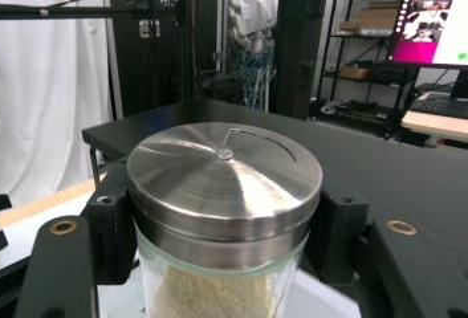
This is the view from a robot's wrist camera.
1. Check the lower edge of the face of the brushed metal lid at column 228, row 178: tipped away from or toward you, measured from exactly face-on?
Toward me.
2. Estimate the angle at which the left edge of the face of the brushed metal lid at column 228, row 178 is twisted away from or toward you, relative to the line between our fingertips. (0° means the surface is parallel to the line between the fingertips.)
0°.
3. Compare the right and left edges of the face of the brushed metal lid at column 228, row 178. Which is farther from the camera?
The right edge.
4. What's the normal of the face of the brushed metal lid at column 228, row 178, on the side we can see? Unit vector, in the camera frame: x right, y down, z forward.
[0.10, -0.86, -0.50]
